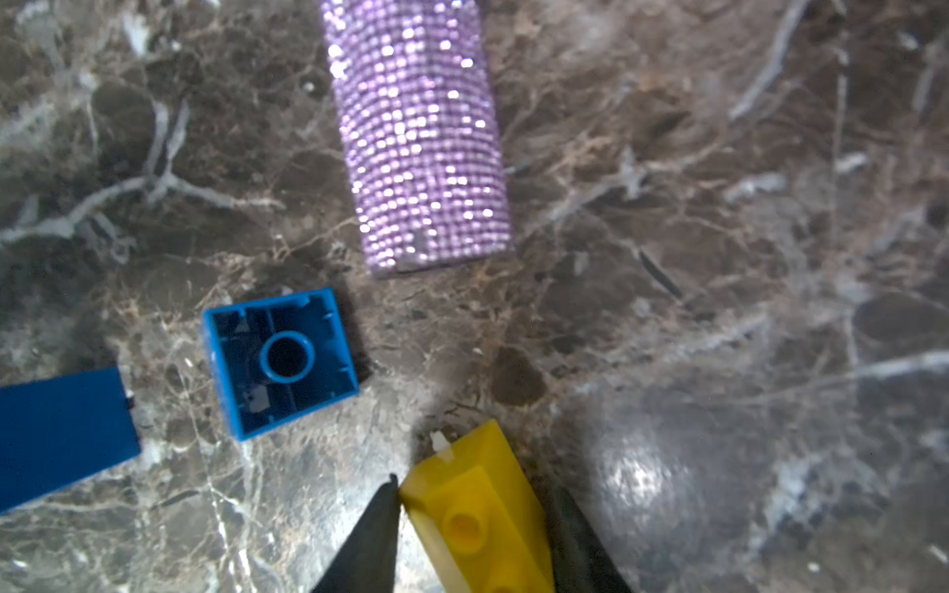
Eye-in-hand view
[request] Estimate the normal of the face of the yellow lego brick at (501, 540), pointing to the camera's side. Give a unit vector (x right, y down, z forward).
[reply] x=-0.03, y=-0.20, z=-0.98
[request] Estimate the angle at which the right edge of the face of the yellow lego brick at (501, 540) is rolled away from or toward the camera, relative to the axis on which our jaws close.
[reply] 2 deg toward.
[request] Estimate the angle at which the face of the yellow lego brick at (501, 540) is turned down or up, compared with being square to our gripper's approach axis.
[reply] 37 deg up.
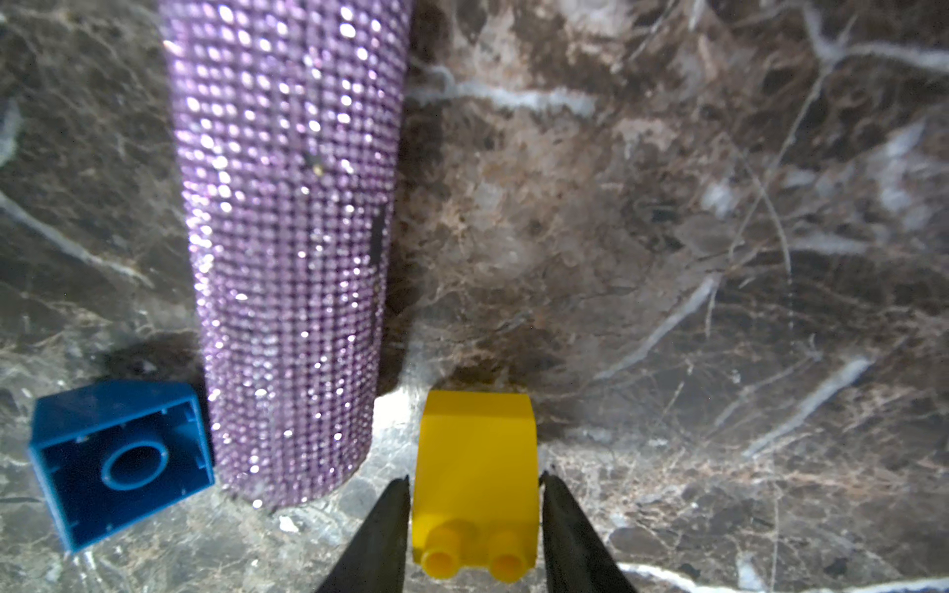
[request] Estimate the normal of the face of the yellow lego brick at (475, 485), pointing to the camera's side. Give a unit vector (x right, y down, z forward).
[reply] x=0.01, y=-0.42, z=-0.91
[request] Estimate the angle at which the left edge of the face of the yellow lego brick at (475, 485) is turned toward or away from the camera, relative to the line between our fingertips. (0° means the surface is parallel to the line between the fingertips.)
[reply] 0 deg.
